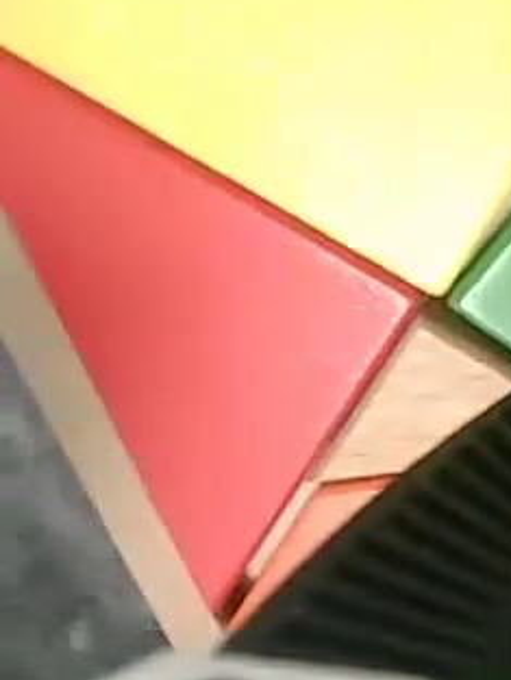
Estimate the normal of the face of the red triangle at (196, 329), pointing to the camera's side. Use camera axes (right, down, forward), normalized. x=-0.44, y=0.50, z=-0.74
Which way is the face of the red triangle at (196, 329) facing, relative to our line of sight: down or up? down
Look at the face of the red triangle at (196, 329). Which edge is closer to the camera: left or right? right
